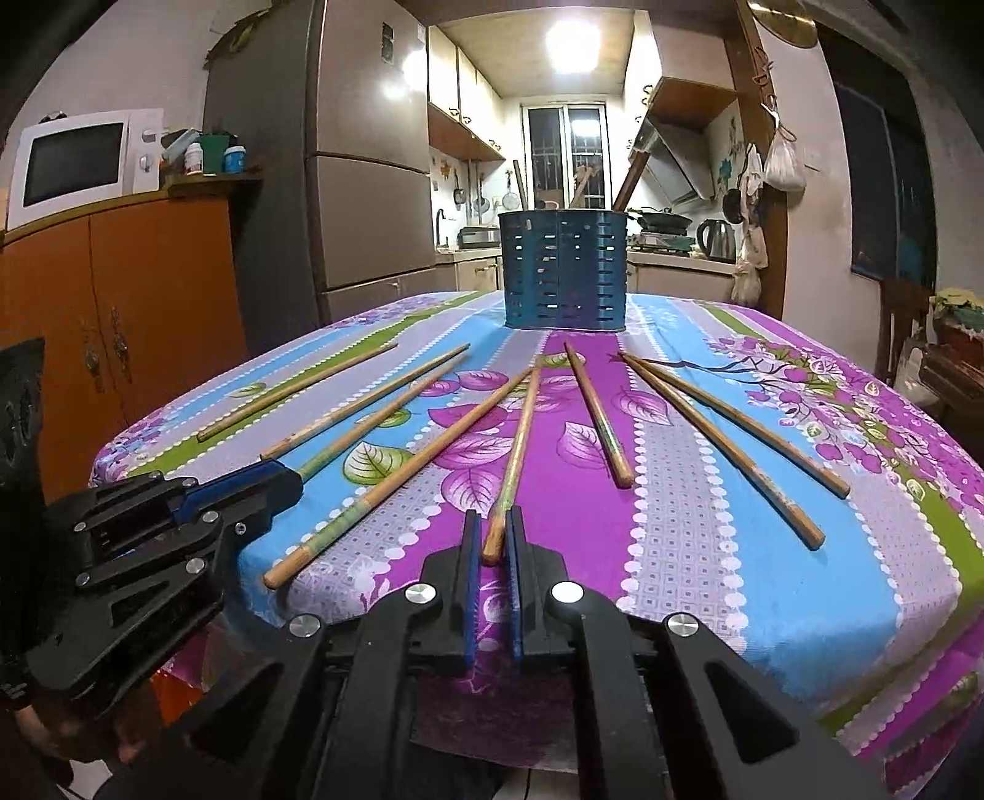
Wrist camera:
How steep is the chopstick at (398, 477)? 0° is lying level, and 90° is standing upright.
0 deg
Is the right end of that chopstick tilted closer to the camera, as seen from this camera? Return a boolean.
false
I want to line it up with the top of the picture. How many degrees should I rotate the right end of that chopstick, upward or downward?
turn it 39 deg downward
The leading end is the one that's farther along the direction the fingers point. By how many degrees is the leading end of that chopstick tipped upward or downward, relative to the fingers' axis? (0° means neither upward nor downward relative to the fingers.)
13 deg upward
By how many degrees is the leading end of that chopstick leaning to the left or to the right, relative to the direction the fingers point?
28 deg to the right
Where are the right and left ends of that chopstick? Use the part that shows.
(533, 368) and (267, 586)
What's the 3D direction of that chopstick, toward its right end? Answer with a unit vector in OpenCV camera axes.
x=0.46, y=-0.37, z=0.81
